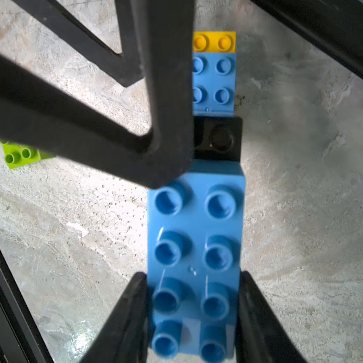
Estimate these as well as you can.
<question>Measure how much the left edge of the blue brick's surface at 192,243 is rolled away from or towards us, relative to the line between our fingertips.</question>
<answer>Away by 2°.</answer>
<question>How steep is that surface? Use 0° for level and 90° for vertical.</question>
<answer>3°.</answer>
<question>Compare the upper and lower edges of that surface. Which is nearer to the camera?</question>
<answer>Upper.</answer>
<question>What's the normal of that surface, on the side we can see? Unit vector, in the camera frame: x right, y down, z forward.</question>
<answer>x=-0.07, y=0.22, z=-0.97</answer>
